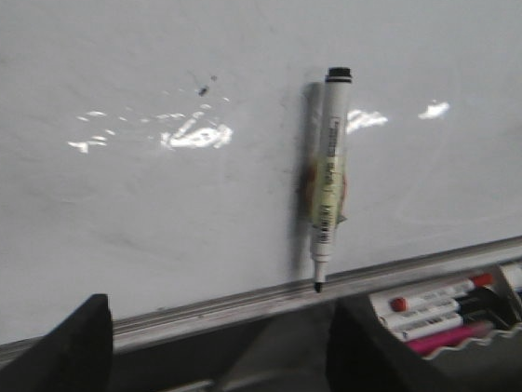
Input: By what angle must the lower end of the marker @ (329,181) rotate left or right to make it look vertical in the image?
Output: turn it right by 6°
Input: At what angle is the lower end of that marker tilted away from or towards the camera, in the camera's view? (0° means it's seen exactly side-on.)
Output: away by 5°
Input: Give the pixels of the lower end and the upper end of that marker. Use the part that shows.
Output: (318,292) and (340,67)
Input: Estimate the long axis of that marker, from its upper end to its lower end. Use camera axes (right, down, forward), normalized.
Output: x=-0.08, y=0.99, z=0.13
